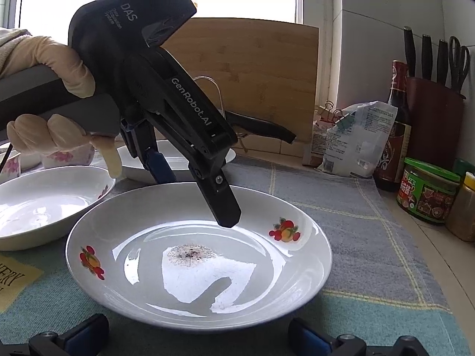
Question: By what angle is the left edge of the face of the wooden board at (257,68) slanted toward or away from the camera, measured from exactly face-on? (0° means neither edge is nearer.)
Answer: away by 3°

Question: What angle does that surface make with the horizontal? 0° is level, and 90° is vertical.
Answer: 71°

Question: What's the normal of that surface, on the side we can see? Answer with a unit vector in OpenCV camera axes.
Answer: (-0.12, -0.03, -0.99)

